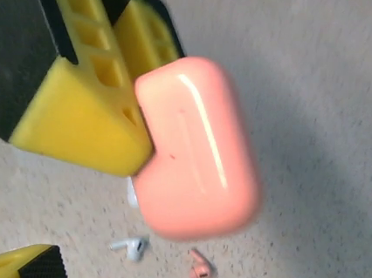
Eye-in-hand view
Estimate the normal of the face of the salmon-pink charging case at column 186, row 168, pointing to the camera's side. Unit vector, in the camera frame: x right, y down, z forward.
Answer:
(-0.47, 0.09, -0.88)
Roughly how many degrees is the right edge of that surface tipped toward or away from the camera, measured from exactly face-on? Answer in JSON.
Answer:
{"direction": "toward", "degrees": 28}
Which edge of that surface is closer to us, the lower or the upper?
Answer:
the upper edge
